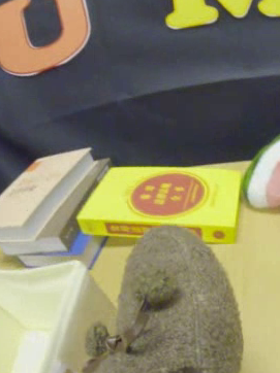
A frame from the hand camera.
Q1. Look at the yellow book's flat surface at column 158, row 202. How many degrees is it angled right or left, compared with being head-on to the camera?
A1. 9° left

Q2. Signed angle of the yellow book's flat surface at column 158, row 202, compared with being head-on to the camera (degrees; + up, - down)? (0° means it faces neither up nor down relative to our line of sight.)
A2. 52

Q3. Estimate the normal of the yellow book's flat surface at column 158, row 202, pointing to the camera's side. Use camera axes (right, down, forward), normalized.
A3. (-0.14, -0.81, -0.57)

